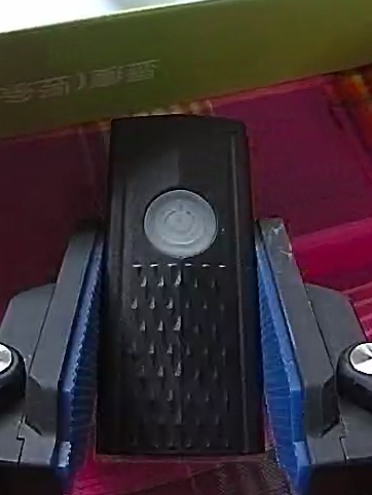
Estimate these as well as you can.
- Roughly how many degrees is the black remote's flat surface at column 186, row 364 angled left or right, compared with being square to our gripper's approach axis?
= 0 degrees
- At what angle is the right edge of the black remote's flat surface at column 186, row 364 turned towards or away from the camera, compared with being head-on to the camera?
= Away by 2 degrees
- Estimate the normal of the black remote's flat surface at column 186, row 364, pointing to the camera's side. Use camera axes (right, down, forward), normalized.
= (0.03, -0.19, -0.98)
